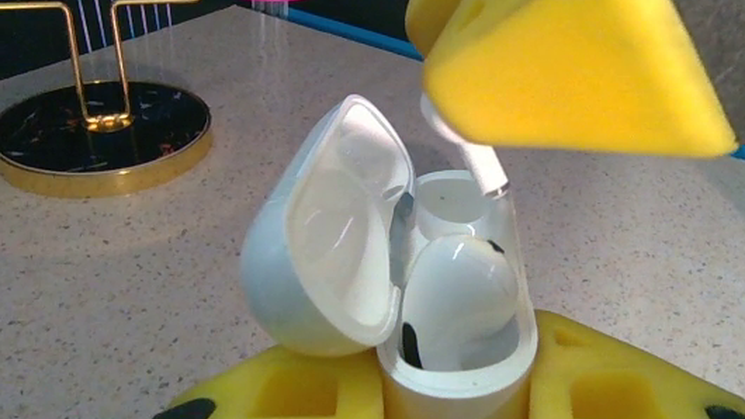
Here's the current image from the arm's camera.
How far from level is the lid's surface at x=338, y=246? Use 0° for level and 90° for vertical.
47°
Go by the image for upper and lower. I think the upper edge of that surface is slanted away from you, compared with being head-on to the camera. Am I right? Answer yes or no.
yes
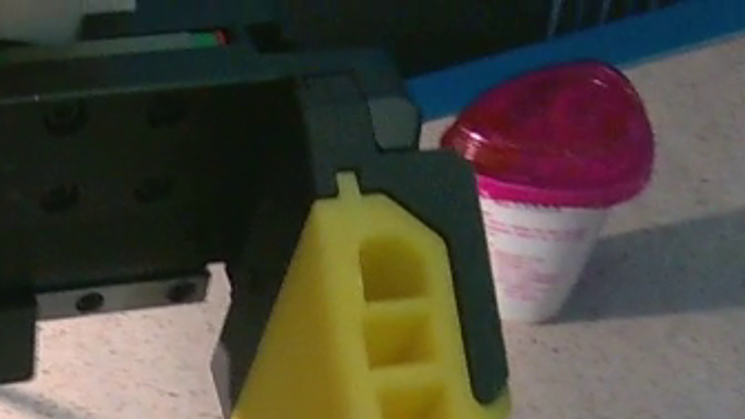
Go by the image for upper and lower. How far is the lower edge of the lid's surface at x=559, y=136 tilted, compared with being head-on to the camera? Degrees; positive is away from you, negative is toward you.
-44
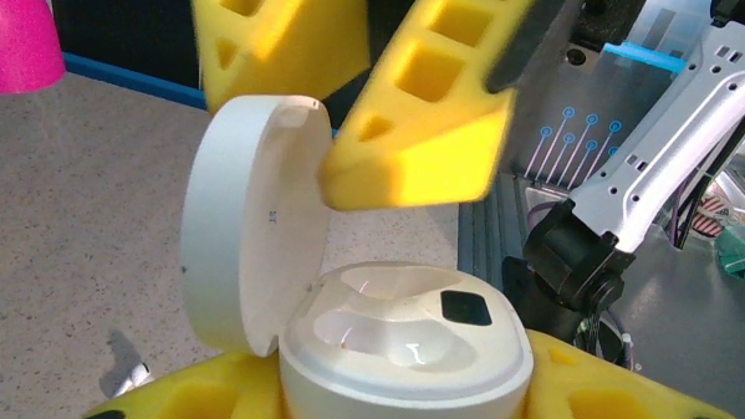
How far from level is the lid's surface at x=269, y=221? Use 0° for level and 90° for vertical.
77°
